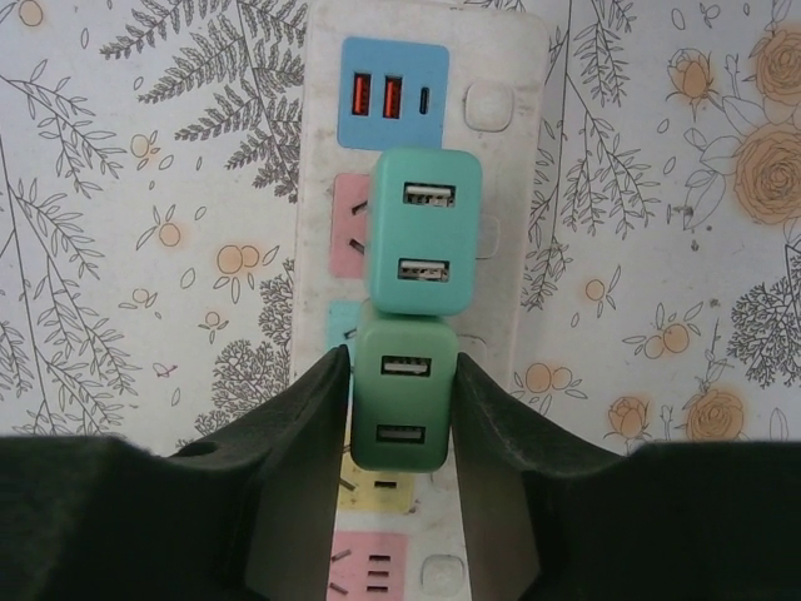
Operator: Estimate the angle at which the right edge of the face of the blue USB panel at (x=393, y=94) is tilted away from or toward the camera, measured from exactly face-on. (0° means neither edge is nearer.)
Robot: Away from the camera by 3°.
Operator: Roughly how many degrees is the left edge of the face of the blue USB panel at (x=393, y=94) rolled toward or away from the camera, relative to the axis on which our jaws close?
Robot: Toward the camera by 4°.
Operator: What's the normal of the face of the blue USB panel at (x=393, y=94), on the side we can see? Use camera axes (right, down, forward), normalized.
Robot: x=0.06, y=0.15, z=-0.99
